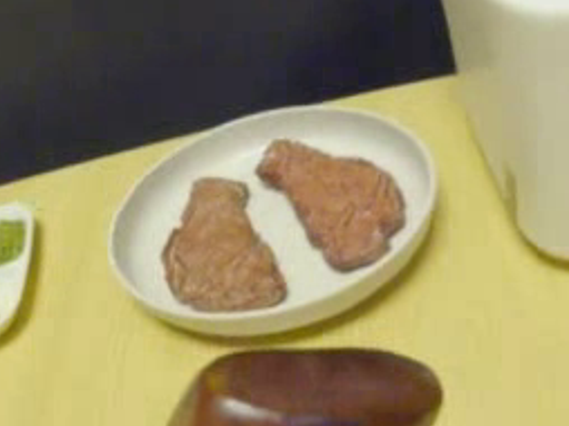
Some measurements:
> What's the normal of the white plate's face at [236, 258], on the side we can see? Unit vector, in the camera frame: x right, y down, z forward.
[-0.29, -0.71, -0.64]
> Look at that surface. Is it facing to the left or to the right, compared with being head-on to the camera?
to the left
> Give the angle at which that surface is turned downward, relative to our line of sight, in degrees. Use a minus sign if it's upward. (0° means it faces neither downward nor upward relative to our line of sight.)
-45
